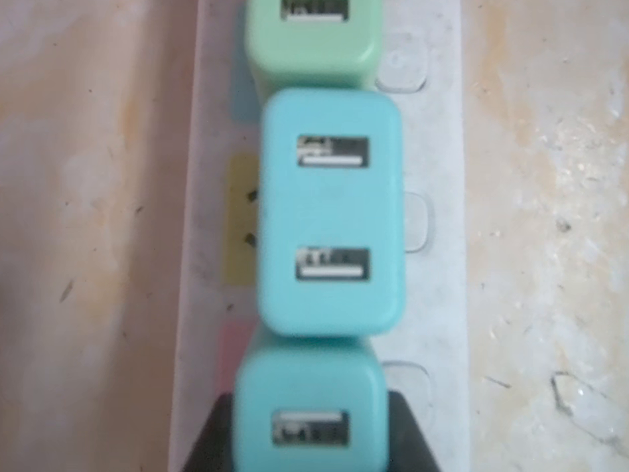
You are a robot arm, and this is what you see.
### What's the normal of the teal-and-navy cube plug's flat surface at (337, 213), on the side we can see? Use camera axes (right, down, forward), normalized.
(0.03, 0.00, -1.00)

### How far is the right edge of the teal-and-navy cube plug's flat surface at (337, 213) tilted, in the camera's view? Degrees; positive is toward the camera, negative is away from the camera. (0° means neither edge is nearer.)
-4

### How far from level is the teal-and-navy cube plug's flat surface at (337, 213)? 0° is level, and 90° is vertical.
2°.

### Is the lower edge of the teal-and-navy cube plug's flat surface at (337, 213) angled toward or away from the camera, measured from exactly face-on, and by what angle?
Toward by 3°.

